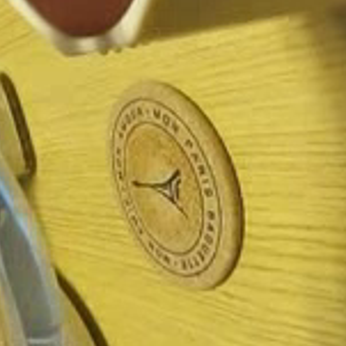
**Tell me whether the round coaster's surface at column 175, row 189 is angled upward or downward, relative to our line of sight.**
downward

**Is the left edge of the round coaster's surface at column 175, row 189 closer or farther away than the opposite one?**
farther away

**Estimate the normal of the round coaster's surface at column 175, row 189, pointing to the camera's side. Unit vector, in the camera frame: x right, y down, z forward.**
x=-0.84, y=0.26, z=-0.48

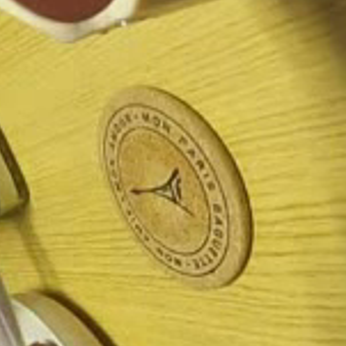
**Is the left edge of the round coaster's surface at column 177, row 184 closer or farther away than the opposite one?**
farther away

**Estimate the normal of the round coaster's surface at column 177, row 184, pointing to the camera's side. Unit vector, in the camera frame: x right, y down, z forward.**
x=-0.77, y=0.35, z=-0.53

